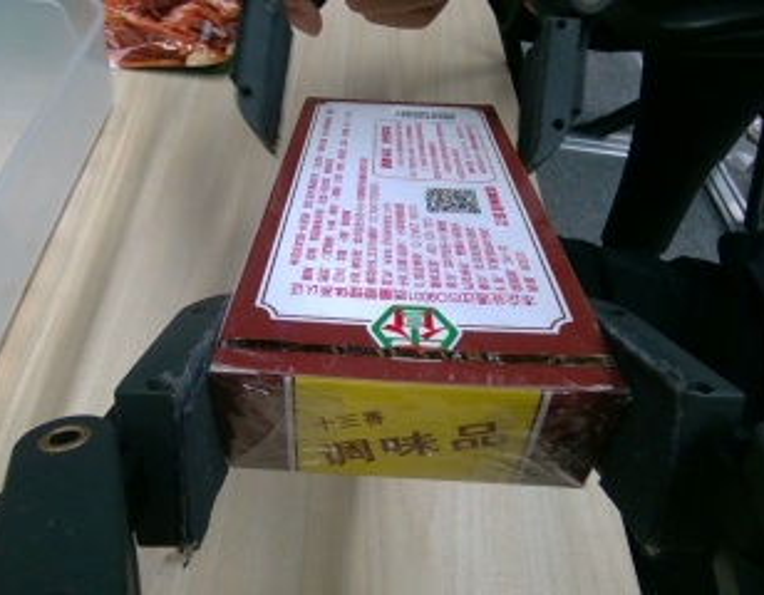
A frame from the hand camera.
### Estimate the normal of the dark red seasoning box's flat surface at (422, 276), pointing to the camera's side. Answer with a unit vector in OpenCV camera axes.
x=0.05, y=-0.74, z=-0.68

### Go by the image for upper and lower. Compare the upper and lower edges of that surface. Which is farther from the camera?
Upper.

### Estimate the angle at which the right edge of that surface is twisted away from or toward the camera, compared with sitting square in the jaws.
1° away.

